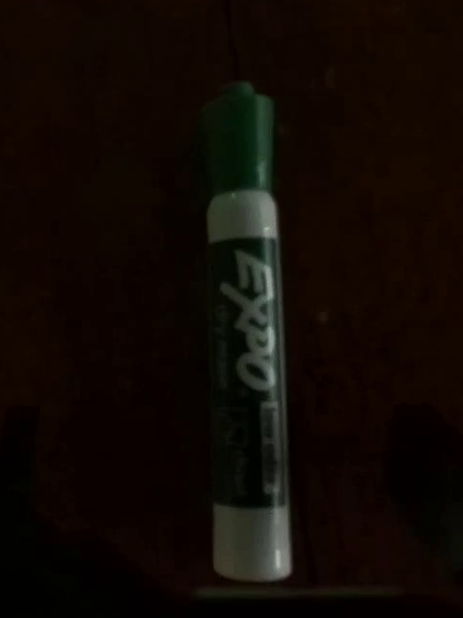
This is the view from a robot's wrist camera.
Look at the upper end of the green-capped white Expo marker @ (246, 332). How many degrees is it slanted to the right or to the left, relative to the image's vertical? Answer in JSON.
{"direction": "left", "degrees": 2}
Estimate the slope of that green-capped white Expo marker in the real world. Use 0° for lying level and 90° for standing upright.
1 degree
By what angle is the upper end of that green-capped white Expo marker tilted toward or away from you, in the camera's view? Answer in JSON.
{"direction": "away", "degrees": 1}
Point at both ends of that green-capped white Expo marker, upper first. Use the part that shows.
(236, 82) and (256, 581)
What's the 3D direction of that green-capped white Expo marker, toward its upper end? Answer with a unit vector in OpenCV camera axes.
[-0.04, -1.00, 0.05]
